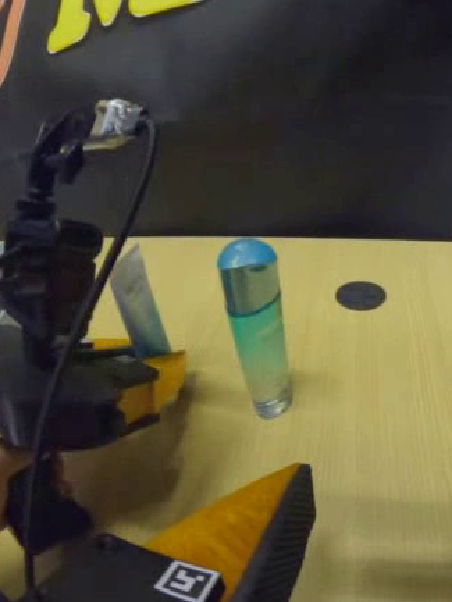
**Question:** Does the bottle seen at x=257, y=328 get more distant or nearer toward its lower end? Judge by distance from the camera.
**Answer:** more distant

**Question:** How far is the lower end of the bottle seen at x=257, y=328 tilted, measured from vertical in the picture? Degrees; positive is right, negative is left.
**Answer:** 10

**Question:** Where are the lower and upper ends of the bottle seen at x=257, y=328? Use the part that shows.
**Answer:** x=275, y=417 and x=244, y=238

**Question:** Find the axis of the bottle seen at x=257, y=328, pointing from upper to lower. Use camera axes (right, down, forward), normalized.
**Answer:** x=0.14, y=0.83, z=0.54

